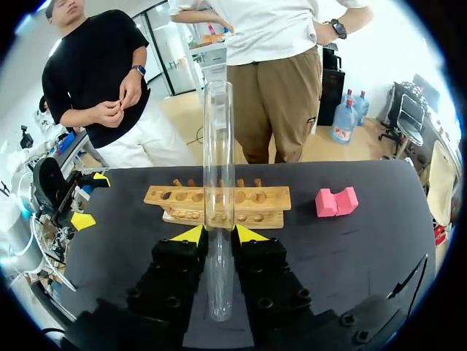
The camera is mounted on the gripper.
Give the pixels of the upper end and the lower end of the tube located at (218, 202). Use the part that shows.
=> (218, 80) and (221, 321)
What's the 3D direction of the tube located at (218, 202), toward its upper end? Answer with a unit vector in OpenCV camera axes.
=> (-0.01, -1.00, 0.04)
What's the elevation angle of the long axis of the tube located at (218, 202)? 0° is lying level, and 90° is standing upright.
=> 35 deg
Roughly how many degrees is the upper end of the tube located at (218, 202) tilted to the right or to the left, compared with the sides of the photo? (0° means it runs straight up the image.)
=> left by 1 deg
